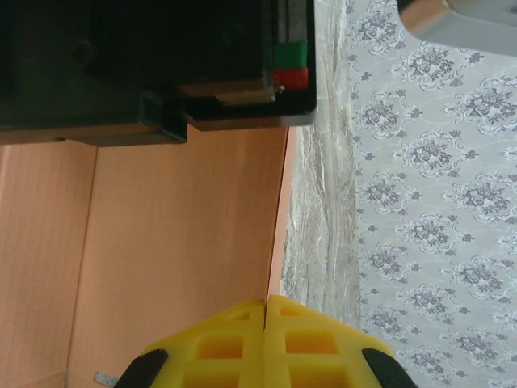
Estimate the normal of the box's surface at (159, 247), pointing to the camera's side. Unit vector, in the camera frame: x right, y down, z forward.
[-0.32, -0.03, -0.95]

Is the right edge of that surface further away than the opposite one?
Nope.

